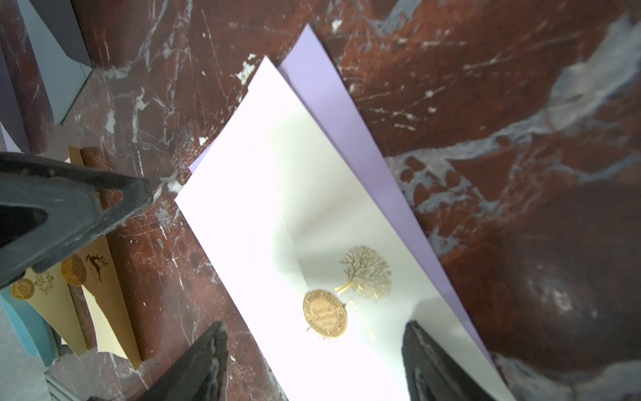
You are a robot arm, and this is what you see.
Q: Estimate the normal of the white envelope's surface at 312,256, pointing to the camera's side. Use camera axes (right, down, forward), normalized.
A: (-0.47, 0.16, -0.87)
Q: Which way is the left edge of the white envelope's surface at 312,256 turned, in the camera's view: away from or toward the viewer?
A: away
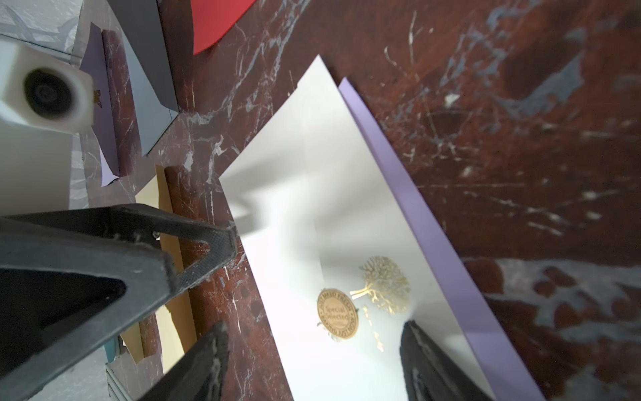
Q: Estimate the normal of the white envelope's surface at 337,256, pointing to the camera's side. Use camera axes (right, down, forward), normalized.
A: (-0.60, 0.08, -0.80)
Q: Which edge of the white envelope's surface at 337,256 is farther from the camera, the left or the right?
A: left
